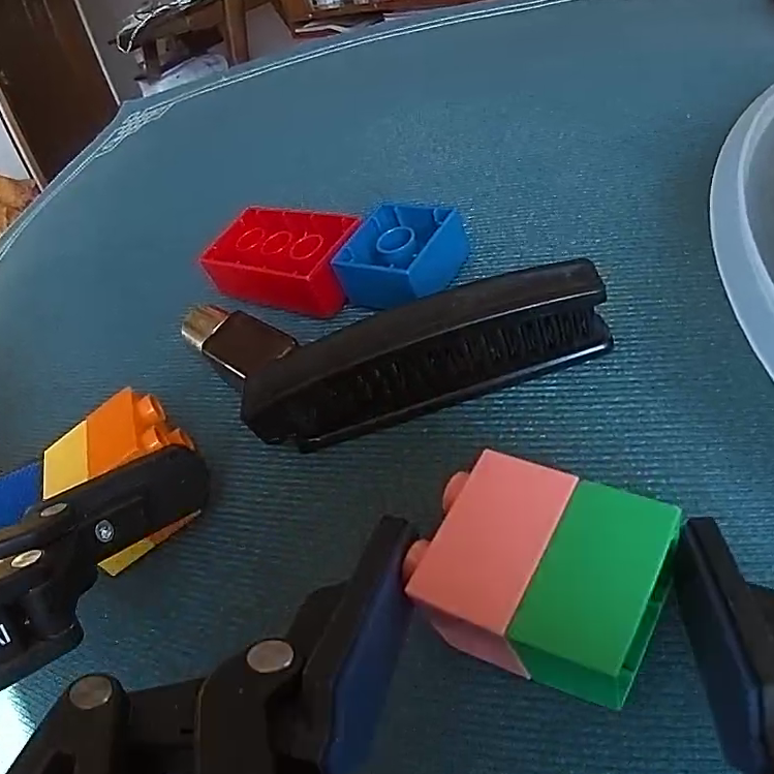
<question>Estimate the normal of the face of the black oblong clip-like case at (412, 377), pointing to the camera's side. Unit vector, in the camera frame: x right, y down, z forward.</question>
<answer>x=0.10, y=0.69, z=-0.72</answer>
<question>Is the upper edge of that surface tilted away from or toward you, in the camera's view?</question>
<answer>toward</answer>
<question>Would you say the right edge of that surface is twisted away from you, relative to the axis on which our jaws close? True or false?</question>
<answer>true</answer>
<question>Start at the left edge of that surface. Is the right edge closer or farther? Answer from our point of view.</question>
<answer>farther</answer>
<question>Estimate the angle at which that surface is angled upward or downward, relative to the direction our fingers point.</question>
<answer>29° down</answer>
